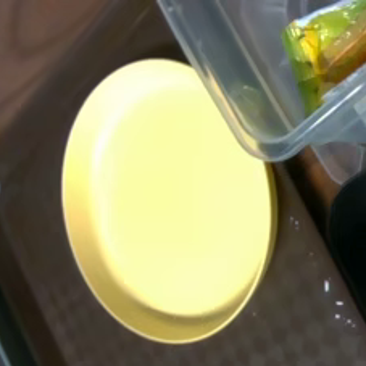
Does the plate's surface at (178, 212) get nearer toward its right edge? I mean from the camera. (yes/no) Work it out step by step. Normal (right, down, forward): x=-0.69, y=0.01, z=-0.73
Result: Yes
